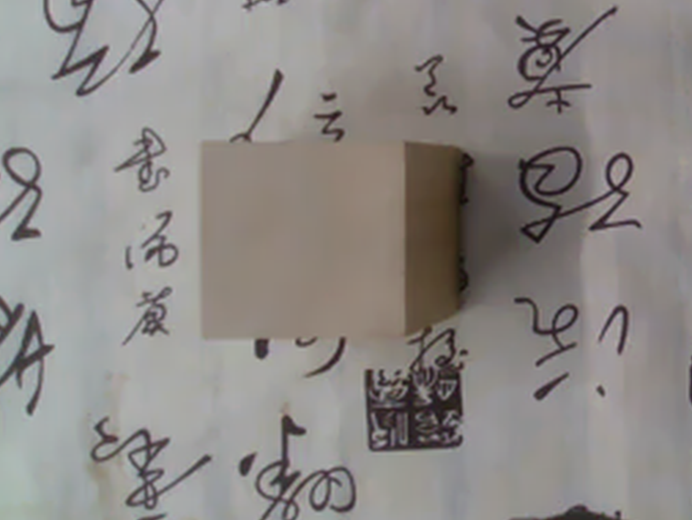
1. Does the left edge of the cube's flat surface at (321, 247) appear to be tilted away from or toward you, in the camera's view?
away
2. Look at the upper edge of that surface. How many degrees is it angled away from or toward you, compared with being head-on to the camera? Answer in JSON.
{"direction": "toward", "degrees": 2}
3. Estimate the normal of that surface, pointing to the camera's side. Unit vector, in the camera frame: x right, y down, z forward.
(-0.32, 0.04, -0.95)
